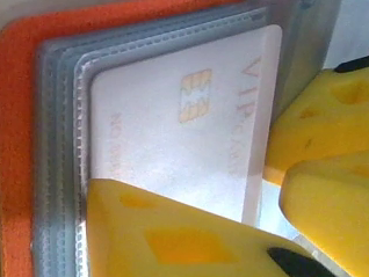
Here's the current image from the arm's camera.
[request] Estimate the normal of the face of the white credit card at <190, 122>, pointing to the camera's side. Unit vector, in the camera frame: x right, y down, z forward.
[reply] (0.71, 0.42, -0.56)
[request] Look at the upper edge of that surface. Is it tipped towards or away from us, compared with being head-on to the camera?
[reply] Towards us.
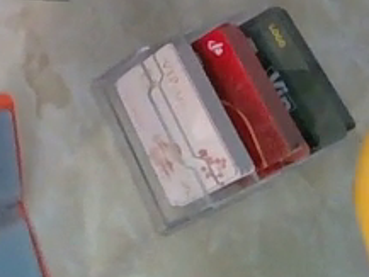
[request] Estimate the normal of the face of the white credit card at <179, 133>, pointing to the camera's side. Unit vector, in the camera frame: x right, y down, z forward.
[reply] (-0.54, 0.19, -0.82)
